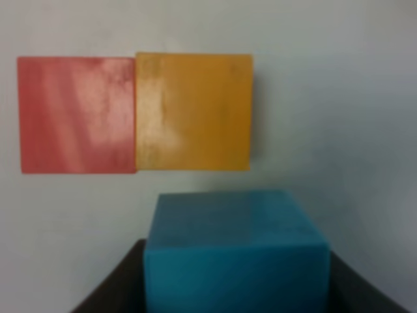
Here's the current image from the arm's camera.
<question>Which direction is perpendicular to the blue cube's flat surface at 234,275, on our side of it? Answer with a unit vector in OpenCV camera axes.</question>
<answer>(0.06, 0.13, -0.99)</answer>
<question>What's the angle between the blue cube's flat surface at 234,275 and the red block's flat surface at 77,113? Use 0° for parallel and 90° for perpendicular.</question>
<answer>3 degrees</answer>
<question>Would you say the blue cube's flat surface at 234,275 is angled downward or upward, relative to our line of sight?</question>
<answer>Down</answer>
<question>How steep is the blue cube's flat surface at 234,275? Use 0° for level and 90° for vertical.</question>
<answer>4 degrees</answer>
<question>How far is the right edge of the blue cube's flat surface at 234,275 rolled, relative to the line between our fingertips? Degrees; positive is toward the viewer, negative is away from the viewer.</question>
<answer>-2</answer>
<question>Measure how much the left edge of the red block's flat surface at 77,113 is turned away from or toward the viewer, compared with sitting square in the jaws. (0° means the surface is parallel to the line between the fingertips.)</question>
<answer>Away by 1 degree</answer>
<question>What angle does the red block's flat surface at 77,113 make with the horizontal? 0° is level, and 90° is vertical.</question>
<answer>0 degrees</answer>
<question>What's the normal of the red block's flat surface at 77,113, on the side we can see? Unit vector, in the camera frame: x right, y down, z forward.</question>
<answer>(0.01, 0.10, -1.00)</answer>
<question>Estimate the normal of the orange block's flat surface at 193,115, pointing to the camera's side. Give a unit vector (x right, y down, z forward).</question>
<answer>(0.03, 0.09, -1.00)</answer>
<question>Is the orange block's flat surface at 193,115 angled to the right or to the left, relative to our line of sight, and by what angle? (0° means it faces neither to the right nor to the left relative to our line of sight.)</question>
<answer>0 degrees</answer>
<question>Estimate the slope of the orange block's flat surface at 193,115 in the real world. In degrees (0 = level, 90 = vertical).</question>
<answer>1 degree</answer>
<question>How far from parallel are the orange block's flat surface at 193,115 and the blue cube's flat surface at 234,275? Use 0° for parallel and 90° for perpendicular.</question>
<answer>3 degrees</answer>
